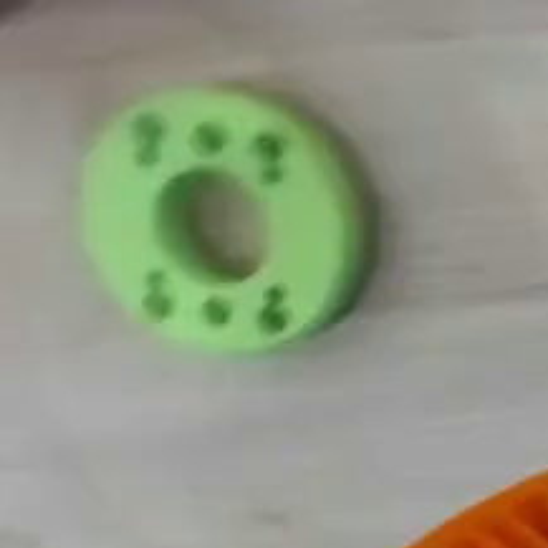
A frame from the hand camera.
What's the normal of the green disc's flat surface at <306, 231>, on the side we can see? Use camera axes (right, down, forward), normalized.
x=-0.47, y=0.14, z=-0.87
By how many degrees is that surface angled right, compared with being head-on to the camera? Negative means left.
-27
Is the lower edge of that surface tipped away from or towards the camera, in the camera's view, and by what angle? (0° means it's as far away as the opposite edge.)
7 deg away from the camera.
